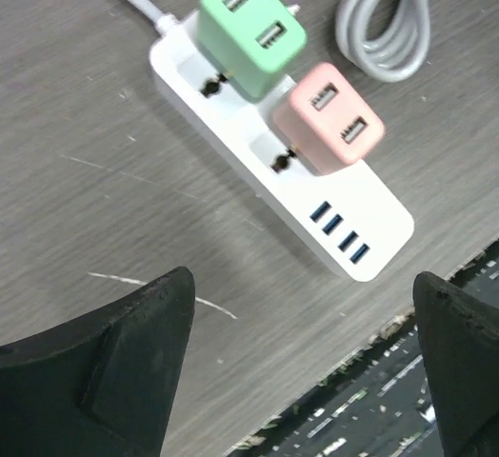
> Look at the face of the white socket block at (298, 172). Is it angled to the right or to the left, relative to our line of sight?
Right.
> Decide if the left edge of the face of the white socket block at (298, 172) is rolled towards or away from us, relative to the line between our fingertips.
Towards.
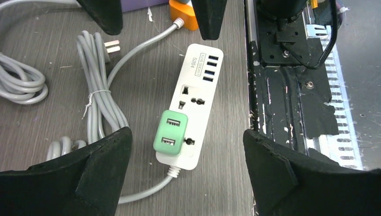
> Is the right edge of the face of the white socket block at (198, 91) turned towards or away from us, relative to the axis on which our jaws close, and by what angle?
0 degrees.
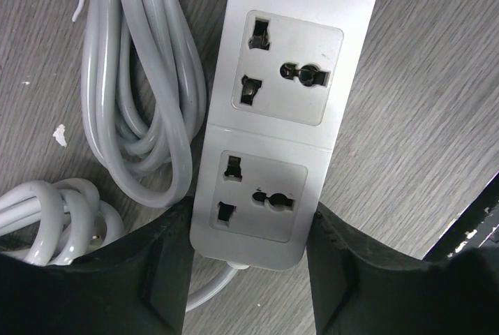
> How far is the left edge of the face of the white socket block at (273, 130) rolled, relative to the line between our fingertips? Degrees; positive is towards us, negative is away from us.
-2
